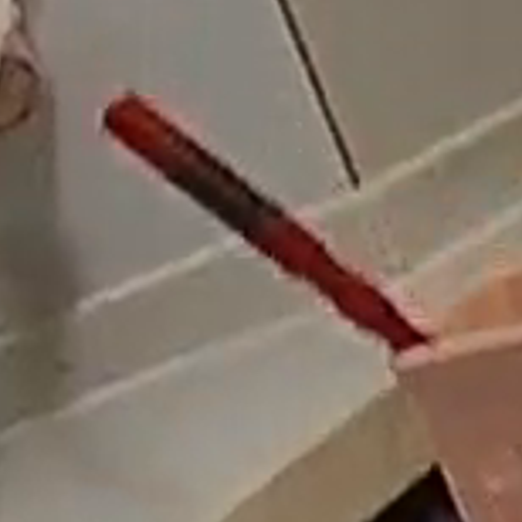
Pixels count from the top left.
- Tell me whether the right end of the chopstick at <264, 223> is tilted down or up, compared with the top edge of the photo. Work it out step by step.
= Ends: right <420, 349>; left <108, 101>
Result: Down
